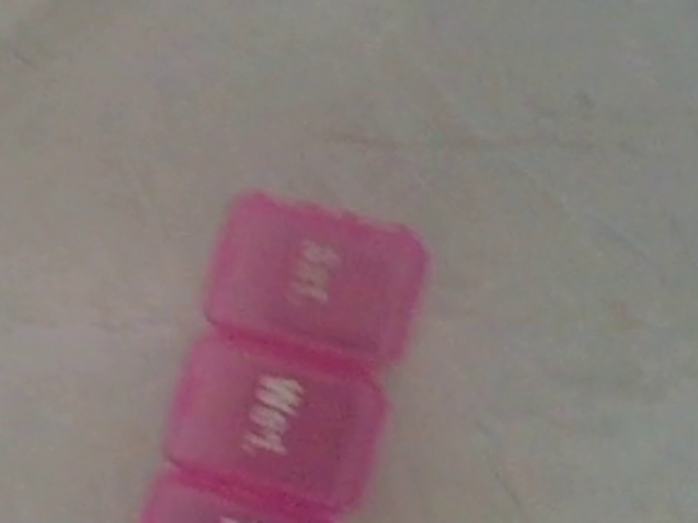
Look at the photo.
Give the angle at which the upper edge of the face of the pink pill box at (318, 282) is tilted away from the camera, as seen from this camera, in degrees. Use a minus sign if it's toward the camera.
7
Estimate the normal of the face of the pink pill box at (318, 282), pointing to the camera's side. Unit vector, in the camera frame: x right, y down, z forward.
x=0.02, y=-0.14, z=-0.99
